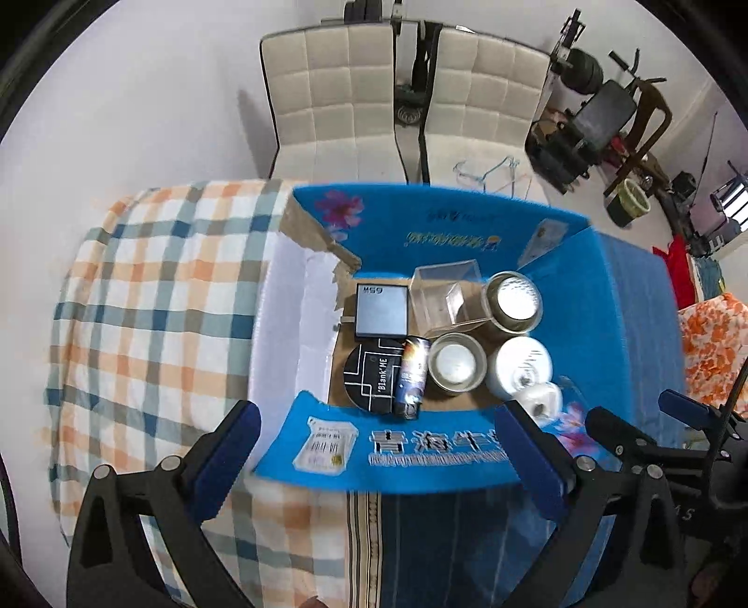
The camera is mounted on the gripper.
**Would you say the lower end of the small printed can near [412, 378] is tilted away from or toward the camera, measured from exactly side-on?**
Toward the camera

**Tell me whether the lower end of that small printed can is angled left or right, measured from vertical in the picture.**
Left

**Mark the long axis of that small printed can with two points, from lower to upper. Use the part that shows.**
[404, 418] and [418, 337]

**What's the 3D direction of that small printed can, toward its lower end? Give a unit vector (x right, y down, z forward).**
x=-0.20, y=0.87, z=-0.45

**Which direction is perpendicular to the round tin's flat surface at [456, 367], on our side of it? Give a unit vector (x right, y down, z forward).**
x=0.03, y=-0.34, z=-0.94

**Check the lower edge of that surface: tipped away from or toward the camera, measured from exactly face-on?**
Toward the camera

